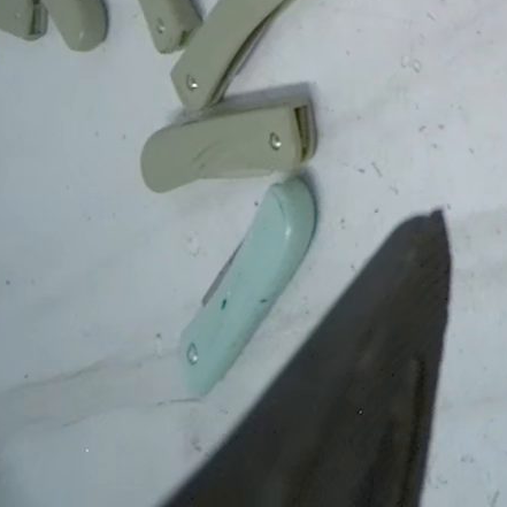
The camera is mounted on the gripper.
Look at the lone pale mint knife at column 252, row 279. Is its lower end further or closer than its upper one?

Further

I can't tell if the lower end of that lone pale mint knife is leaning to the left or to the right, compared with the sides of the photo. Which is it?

To the left

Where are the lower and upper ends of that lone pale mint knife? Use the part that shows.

column 185, row 394 and column 311, row 179

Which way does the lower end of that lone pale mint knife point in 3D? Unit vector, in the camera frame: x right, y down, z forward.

[-0.29, 0.53, 0.80]

